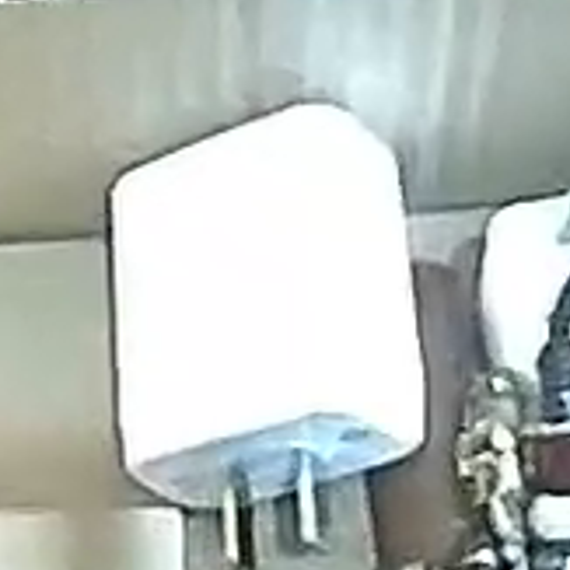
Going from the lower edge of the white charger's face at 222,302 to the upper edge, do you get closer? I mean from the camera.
no
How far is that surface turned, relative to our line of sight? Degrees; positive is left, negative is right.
33
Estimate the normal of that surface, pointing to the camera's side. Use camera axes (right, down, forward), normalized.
(-0.50, -0.32, -0.81)
